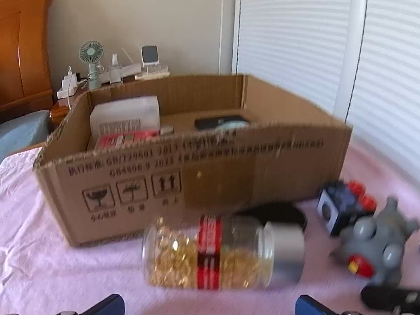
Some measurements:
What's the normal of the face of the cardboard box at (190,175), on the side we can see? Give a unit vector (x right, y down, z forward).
[0.30, 0.44, -0.84]
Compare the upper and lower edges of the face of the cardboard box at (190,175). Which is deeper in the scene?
lower
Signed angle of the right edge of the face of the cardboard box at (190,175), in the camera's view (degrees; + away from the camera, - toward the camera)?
17
